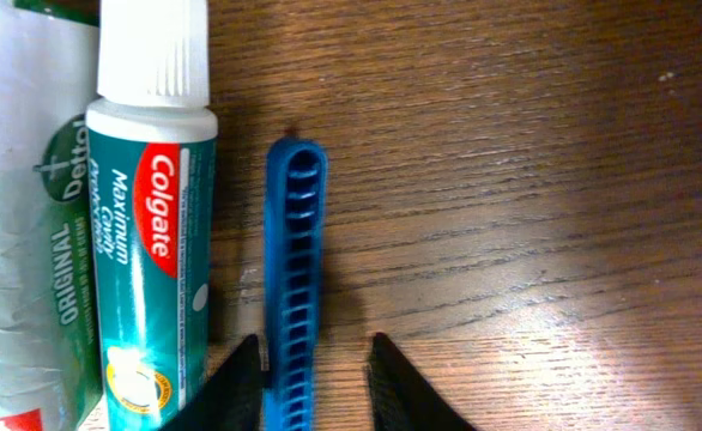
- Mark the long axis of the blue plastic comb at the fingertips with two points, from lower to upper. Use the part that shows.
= (x=289, y=430) and (x=298, y=137)
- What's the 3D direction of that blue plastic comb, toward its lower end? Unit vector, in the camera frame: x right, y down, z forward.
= (-0.08, 0.94, 0.33)
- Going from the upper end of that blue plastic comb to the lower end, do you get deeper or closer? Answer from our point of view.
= deeper
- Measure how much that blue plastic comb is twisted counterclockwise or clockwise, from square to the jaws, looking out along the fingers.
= clockwise by 2°
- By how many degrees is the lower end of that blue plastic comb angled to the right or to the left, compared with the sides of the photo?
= to the left by 2°
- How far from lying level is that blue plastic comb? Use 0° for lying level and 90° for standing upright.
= 1°
